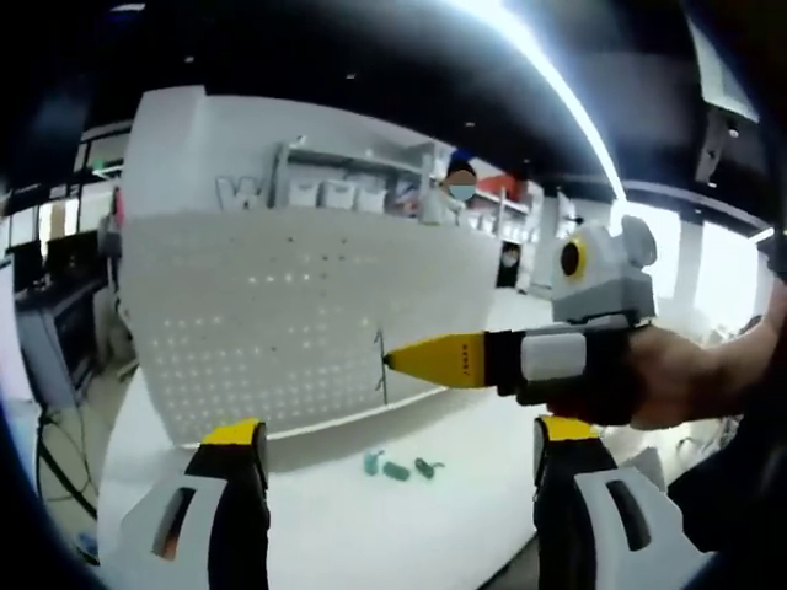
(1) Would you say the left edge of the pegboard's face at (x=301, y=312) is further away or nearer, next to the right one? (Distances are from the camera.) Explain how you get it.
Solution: Normal (right, down, forward): (0.56, 0.26, -0.79)
Result: Nearer
